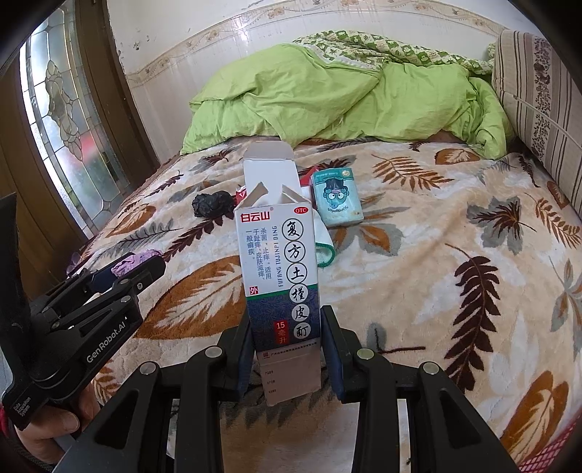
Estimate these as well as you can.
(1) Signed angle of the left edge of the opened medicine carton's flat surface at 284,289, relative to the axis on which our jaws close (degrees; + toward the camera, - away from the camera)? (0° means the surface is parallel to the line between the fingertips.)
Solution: 13
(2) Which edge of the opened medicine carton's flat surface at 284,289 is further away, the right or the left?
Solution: right
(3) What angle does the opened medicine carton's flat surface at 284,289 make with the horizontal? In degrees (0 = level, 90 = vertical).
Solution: 58°
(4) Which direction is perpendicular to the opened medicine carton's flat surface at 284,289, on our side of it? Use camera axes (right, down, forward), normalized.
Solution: [0.25, 0.04, -0.97]
